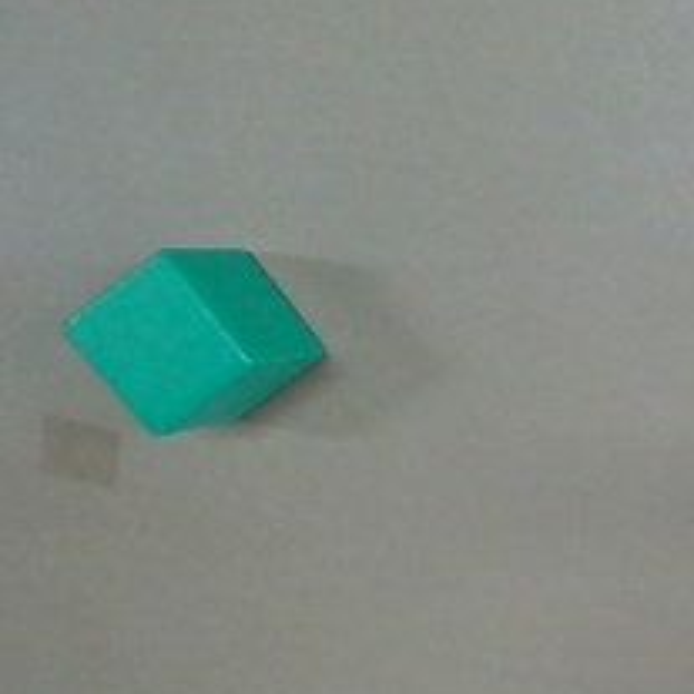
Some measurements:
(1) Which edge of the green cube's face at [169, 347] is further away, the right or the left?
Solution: The left edge
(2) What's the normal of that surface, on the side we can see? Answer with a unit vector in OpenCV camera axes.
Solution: x=-0.45, y=0.10, z=-0.89
